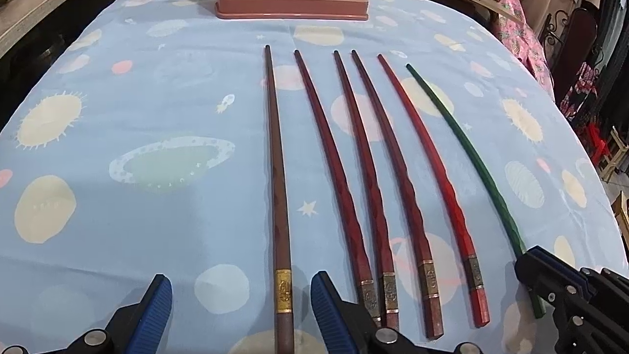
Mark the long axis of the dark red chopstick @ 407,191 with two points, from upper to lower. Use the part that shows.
352,50 and 435,338

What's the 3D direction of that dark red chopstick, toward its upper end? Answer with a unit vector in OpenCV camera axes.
[-0.09, -0.80, 0.60]

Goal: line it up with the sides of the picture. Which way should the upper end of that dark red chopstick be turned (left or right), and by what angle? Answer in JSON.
{"turn": "right", "degrees": 16}

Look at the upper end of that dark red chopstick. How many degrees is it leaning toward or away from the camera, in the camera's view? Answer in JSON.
{"direction": "away", "degrees": 39}

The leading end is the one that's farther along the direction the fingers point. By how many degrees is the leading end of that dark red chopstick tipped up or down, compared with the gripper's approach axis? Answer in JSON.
{"direction": "up", "degrees": 42}

